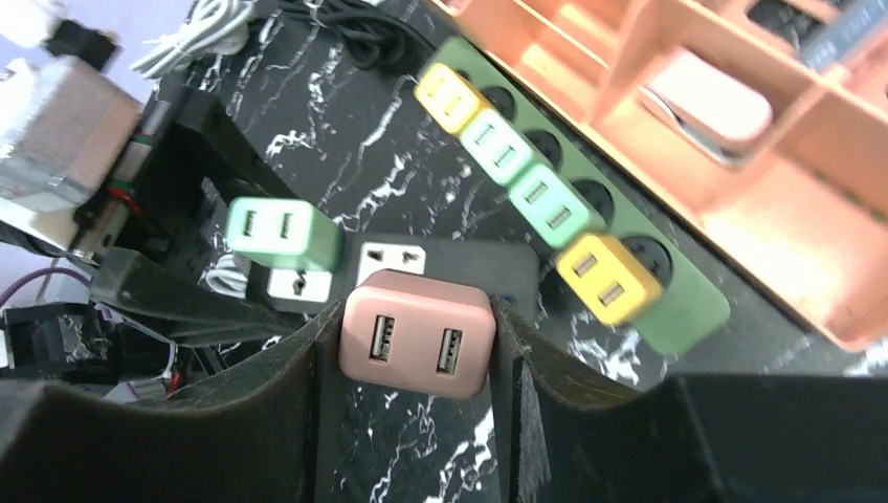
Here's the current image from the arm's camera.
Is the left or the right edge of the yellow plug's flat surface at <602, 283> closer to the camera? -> the right edge
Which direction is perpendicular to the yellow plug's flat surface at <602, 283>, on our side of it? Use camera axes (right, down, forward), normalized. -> [-0.55, -0.05, -0.83]
